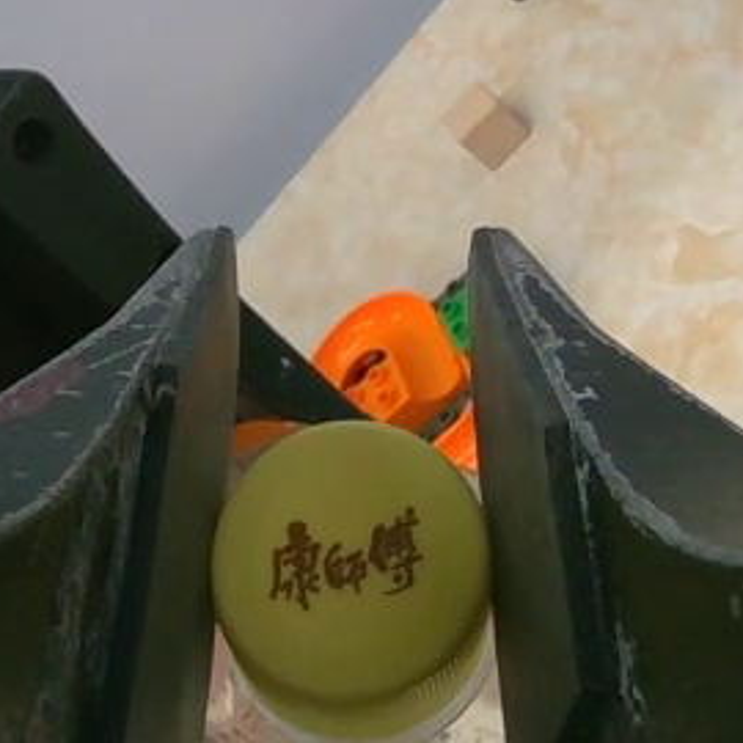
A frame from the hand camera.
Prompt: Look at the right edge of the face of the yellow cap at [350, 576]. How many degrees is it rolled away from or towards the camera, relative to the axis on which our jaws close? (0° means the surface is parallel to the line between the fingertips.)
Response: Away by 1 degree

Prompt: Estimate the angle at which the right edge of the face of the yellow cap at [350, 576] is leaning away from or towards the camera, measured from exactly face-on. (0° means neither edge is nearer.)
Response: 0 degrees

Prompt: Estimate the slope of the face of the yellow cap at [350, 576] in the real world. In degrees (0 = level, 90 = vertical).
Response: 47 degrees

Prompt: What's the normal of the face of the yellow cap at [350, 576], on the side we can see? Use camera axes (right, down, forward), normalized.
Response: (0.02, -0.26, -0.96)

